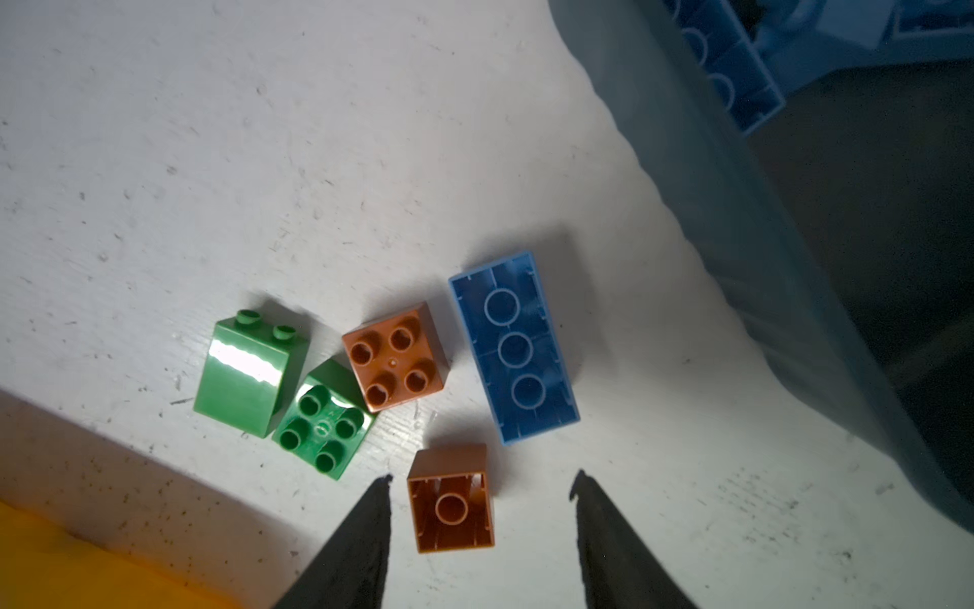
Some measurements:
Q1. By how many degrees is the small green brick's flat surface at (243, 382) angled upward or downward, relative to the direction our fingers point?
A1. 17° up

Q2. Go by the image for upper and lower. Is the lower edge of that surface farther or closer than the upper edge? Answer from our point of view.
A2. farther

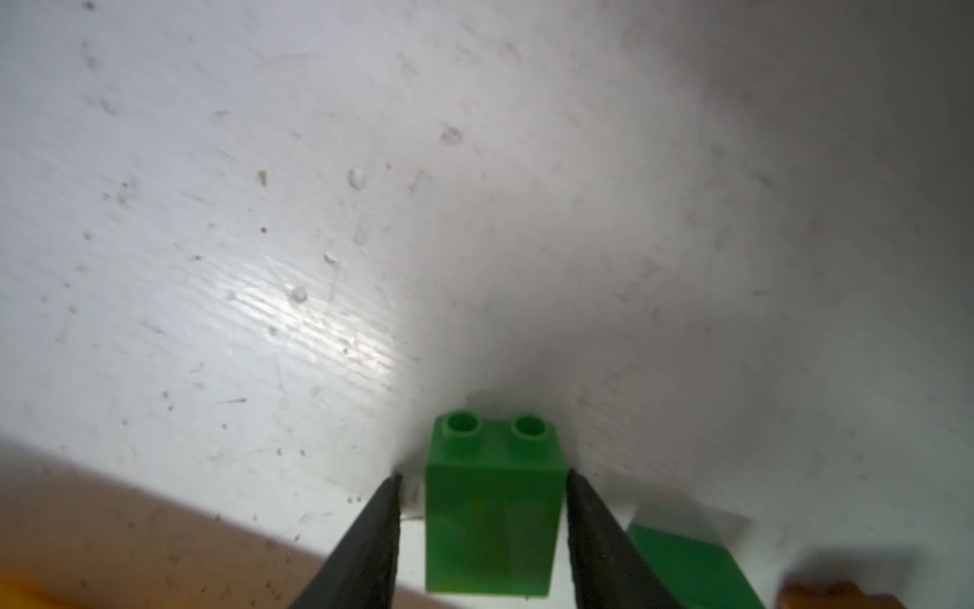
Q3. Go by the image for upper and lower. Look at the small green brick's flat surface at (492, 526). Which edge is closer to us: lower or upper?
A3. upper

